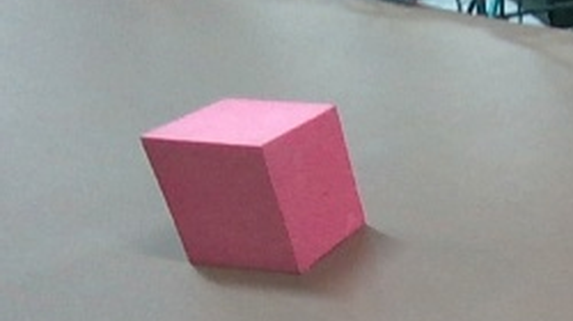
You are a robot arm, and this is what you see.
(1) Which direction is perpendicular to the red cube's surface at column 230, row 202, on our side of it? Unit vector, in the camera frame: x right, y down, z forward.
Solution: x=-0.55, y=0.37, z=-0.75
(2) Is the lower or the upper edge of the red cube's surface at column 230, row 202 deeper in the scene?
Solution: Lower
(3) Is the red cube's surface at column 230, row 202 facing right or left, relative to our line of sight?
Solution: Left
